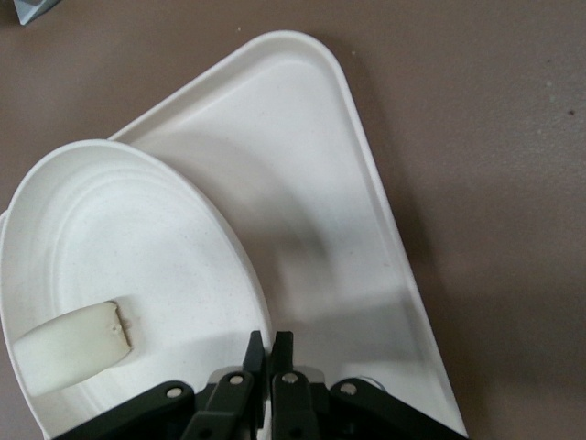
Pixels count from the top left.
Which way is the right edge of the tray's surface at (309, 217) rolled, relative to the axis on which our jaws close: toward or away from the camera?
Toward the camera
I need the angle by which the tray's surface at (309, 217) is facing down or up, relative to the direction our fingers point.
0 degrees
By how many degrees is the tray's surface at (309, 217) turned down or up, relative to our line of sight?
6 degrees down
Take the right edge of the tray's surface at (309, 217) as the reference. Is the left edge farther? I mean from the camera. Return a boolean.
True
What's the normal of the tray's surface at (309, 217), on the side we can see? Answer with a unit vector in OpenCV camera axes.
x=-0.45, y=0.11, z=-0.88
